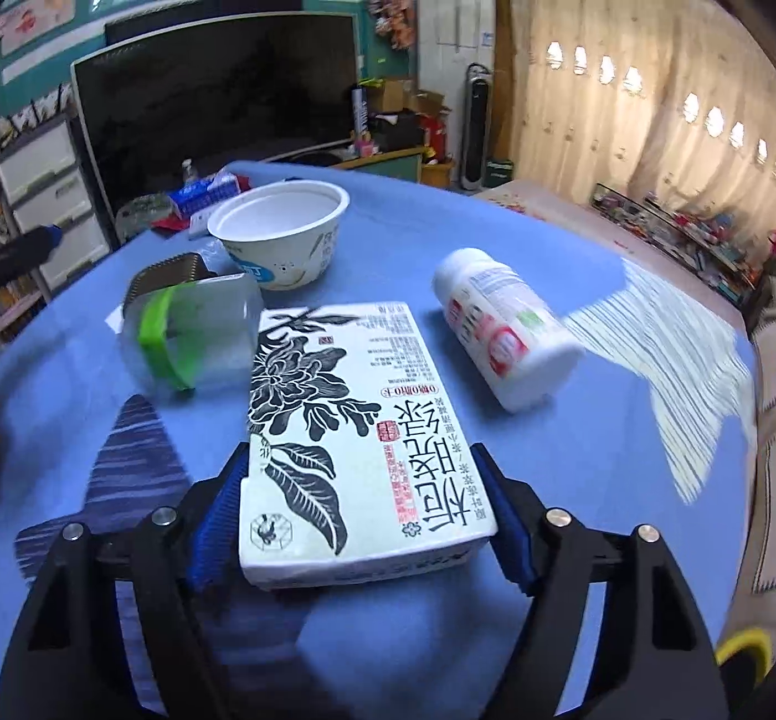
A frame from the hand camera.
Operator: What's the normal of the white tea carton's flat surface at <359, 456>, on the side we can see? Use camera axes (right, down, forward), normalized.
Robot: [0.06, -0.73, -0.68]
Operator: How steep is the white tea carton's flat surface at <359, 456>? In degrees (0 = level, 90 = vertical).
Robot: 7°.
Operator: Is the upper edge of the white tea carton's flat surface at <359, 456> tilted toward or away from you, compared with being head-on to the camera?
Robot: Away from me.
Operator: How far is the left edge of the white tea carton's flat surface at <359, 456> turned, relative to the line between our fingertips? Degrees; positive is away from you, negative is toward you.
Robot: 0
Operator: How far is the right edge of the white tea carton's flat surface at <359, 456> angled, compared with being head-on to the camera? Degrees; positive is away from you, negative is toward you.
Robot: 0
